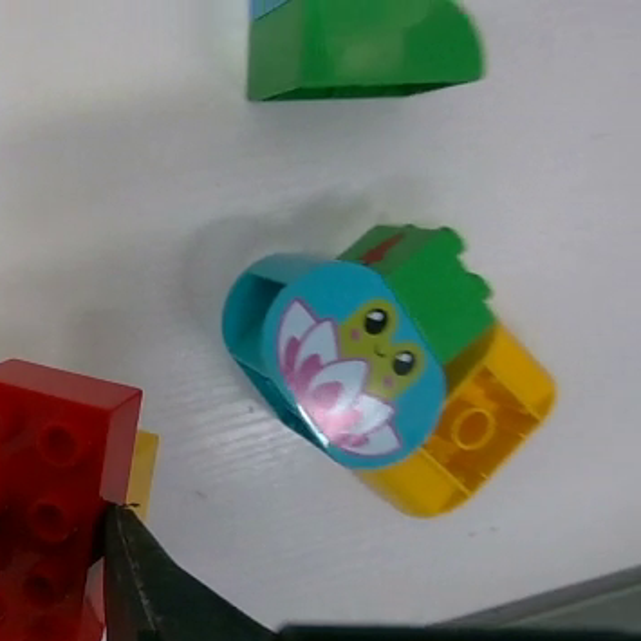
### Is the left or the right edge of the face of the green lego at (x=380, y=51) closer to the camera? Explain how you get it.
Normal (right, down, forward): (0.45, 0.20, -0.87)
Result: left

